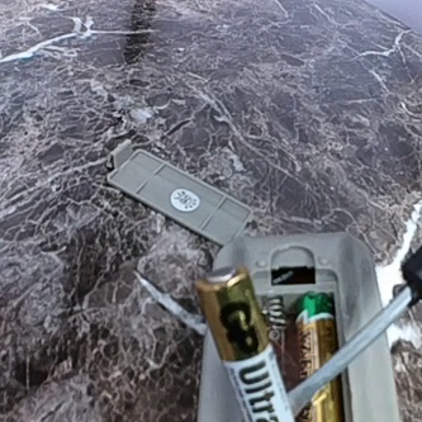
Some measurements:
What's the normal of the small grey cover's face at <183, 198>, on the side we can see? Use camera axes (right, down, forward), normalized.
(0.23, -0.65, -0.72)
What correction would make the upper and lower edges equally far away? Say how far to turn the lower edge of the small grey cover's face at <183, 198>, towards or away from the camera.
turn it away from the camera by 43°
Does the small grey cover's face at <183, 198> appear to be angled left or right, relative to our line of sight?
right
